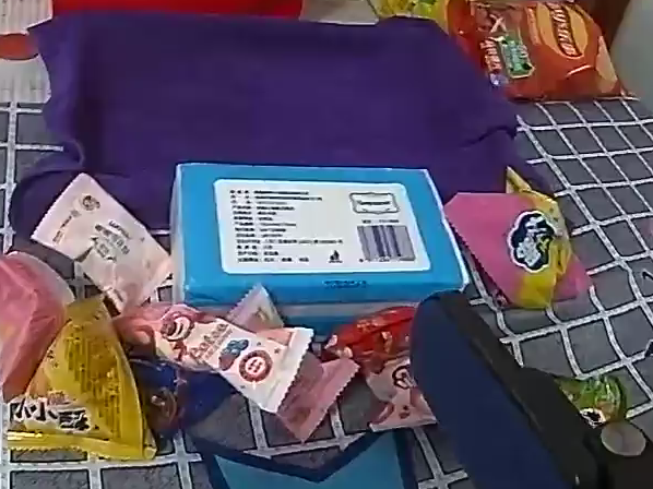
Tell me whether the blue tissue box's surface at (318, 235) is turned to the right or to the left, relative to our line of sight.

right

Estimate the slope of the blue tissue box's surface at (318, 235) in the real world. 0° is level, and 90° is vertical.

3°

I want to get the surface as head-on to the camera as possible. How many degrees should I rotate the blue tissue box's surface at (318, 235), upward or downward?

turn it down by 40°

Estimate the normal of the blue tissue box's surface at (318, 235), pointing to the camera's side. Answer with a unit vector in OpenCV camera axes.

x=0.25, y=-0.61, z=-0.75

